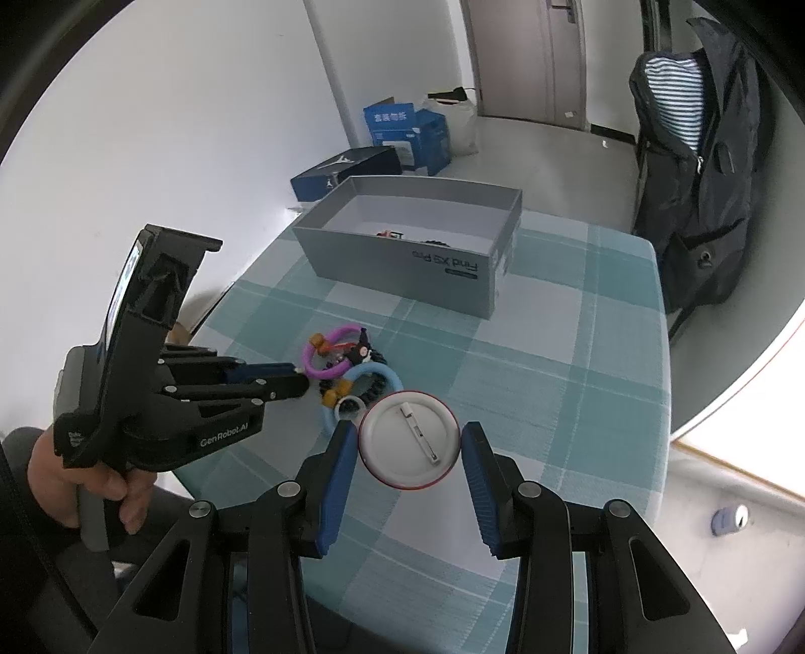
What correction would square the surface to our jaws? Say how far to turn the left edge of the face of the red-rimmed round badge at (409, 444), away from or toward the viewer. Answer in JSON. {"turn": "none", "degrees": 0}
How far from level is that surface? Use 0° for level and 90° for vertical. 15 deg.
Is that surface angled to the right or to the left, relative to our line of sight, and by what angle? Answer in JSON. {"direction": "none", "degrees": 0}
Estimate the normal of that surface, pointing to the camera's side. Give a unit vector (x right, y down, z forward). [-0.02, -0.47, -0.88]
